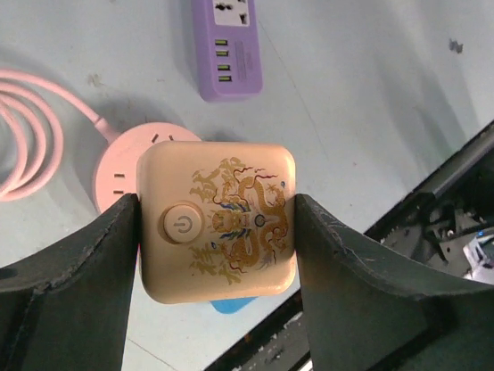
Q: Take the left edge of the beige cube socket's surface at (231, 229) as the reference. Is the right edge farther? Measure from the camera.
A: yep
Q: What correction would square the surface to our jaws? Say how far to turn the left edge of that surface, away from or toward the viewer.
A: turn it 13 degrees away from the viewer
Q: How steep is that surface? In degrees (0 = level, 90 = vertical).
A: 10 degrees
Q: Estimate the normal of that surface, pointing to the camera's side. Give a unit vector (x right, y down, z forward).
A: (0.28, 0.01, -0.96)
